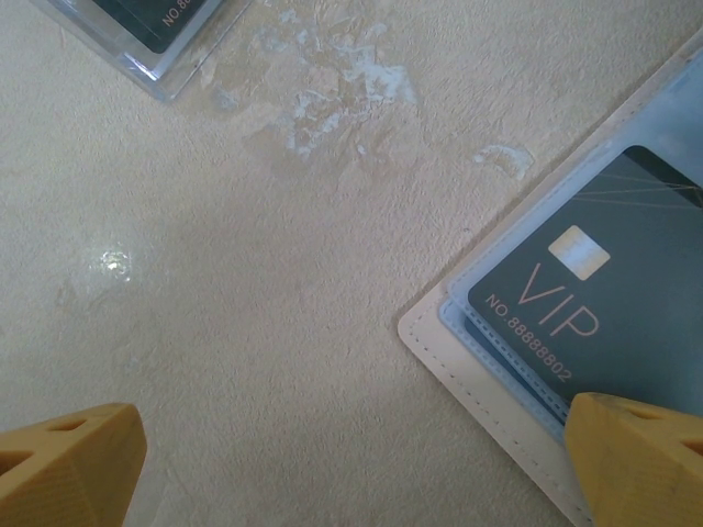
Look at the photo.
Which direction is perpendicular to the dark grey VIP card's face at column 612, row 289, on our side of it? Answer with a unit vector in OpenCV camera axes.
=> x=-0.22, y=-0.18, z=-0.96
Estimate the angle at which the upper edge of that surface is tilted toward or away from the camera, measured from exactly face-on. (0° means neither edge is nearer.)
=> Away from the camera by 8 deg.
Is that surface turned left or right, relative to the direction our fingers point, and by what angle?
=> Left by 16 deg.
